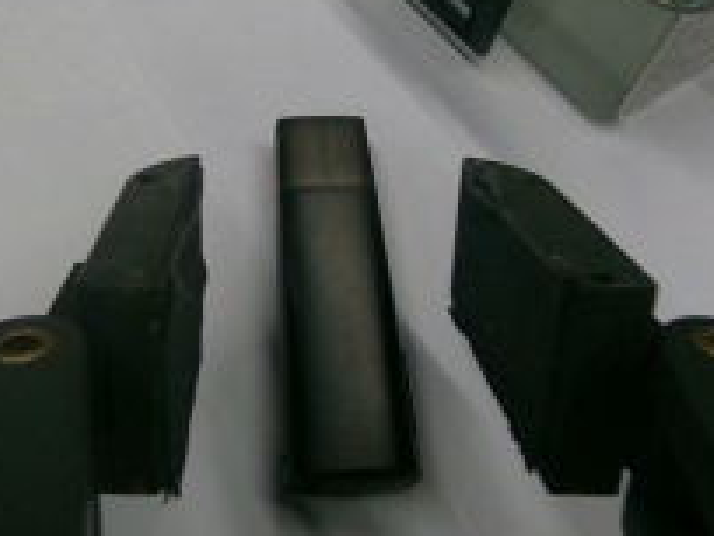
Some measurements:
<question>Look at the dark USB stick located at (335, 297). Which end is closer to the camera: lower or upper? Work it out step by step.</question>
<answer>Ends: lower (355, 494); upper (316, 114)
Axis, upper to lower (right, down, forward): x=0.10, y=0.87, z=-0.48
Result: lower</answer>
